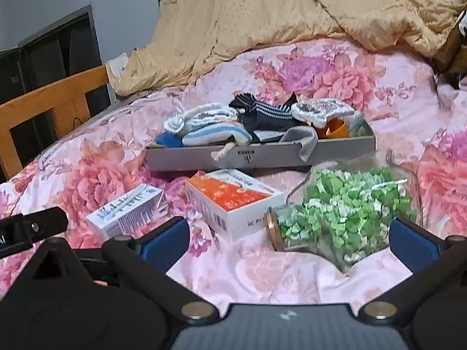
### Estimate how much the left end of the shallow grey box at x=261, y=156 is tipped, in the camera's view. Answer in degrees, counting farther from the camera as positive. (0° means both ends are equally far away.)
14

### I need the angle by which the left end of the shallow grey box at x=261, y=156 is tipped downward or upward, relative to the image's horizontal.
4° down

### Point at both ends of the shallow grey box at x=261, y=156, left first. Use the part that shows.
x=146, y=164 and x=376, y=148

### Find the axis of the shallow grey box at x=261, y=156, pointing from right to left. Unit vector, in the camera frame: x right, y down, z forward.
(-0.95, 0.06, 0.30)

